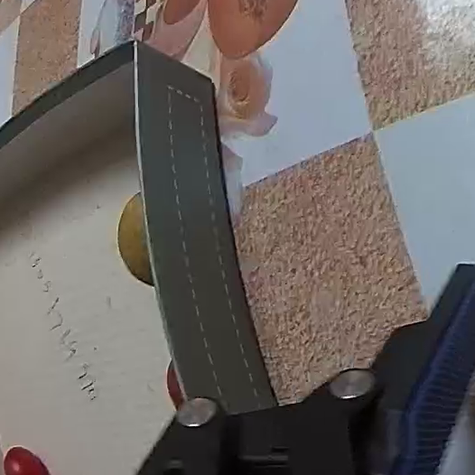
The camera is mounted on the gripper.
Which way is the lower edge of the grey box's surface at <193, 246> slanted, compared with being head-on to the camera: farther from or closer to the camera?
closer to the camera

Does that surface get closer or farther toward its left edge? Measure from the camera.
closer

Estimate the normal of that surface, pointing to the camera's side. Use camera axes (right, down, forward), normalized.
(0.77, -0.26, -0.58)

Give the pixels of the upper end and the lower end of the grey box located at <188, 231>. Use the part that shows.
<173, 40> and <236, 417>

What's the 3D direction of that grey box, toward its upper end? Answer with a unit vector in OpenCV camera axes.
(-0.18, -0.97, 0.19)

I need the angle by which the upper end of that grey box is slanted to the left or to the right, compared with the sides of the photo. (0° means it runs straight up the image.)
9° to the left

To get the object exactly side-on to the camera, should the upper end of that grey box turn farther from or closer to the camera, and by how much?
turn it 14° closer to the camera

